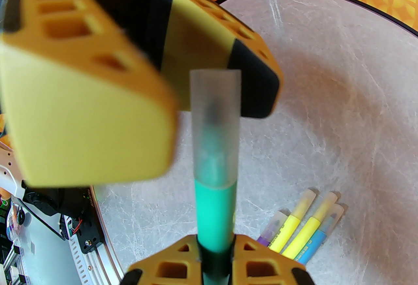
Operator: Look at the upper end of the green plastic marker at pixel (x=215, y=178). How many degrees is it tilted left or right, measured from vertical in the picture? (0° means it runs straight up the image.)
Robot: 0°.
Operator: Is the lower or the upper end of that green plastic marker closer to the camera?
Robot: Upper.
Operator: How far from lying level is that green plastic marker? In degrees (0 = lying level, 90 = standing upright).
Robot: 45°.
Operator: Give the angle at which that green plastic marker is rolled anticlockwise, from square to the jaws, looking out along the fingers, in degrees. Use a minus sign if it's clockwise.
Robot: 0
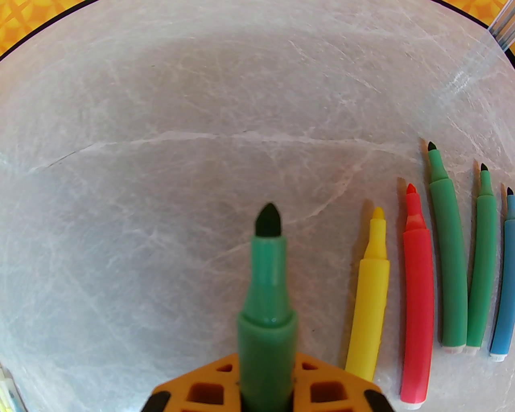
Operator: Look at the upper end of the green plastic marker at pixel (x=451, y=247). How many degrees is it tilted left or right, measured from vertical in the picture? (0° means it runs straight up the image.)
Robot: Left by 6°.
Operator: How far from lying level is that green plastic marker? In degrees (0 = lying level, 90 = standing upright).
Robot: 1°.
